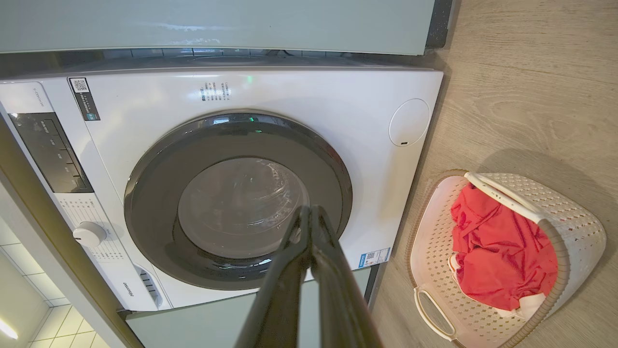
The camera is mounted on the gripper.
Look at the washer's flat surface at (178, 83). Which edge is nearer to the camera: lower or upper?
The upper edge.
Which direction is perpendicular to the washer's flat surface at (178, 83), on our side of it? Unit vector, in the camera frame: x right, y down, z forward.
[0.26, 0.48, -0.84]
